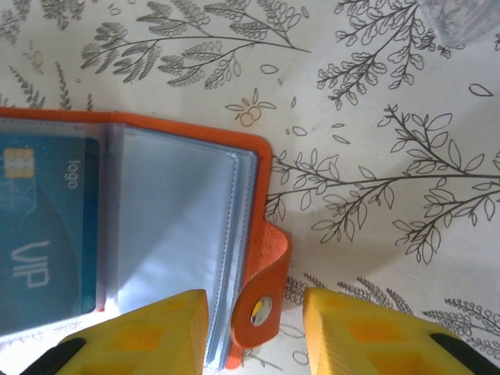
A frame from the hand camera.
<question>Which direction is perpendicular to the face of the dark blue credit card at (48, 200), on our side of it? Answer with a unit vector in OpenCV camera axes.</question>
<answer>x=0.74, y=0.28, z=-0.61</answer>
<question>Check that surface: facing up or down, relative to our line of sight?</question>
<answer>down</answer>
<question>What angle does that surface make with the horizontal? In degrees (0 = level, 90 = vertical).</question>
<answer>76°</answer>
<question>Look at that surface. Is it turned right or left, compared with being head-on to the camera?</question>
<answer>right</answer>
